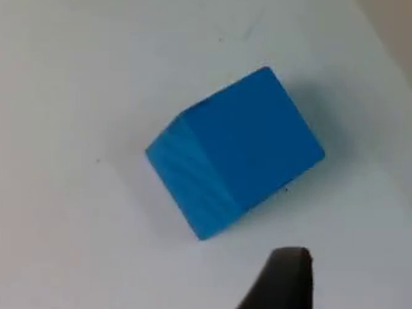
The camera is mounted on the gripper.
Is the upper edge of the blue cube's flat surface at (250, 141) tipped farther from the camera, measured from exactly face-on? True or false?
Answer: true
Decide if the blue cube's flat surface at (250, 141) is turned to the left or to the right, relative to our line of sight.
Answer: right
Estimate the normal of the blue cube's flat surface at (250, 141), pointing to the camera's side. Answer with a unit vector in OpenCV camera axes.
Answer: [0.28, -0.33, -0.90]
